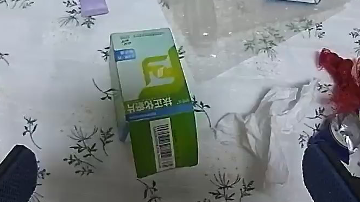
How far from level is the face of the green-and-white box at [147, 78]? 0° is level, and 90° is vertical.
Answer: 2 degrees.
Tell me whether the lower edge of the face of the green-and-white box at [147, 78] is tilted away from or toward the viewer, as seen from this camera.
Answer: Toward.
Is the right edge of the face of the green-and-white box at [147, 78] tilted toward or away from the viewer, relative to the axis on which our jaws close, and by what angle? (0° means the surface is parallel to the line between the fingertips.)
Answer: 6 degrees away.
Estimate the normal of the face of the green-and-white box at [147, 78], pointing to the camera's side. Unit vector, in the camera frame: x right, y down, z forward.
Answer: (0.15, -0.39, -0.91)
